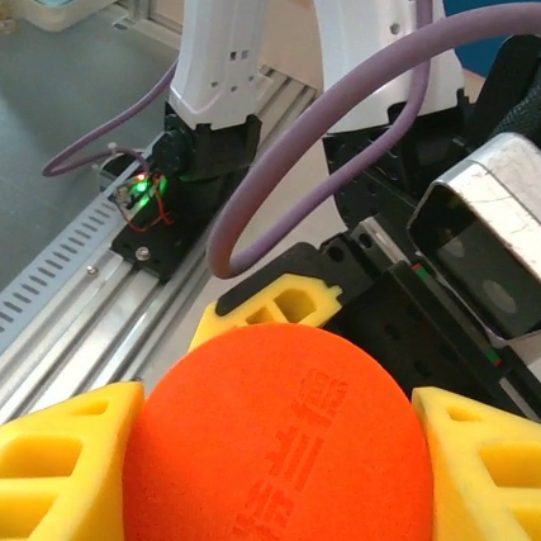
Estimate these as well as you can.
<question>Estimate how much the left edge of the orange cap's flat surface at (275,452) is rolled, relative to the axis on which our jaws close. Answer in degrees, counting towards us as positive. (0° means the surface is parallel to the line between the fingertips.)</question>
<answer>2</answer>
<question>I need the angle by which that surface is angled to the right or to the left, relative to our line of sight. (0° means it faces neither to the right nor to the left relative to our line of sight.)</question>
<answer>2° to the right</answer>
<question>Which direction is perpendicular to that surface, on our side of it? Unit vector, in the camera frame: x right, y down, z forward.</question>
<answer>x=0.03, y=-0.44, z=-0.90</answer>
